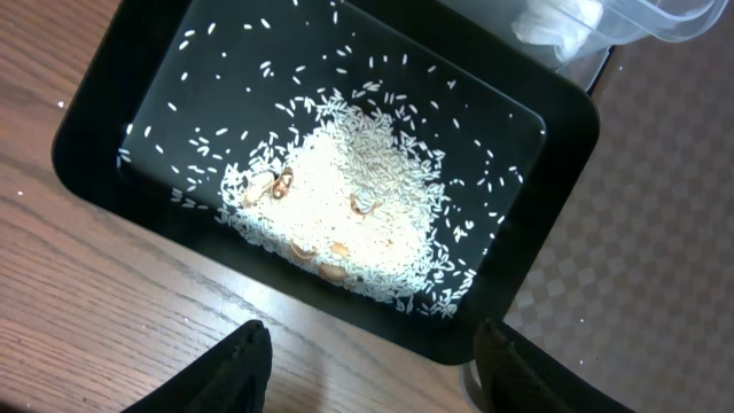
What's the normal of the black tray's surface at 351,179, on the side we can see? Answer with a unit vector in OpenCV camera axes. [0.10, 0.08, -0.99]
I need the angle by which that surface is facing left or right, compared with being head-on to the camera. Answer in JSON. {"direction": "right", "degrees": 3}
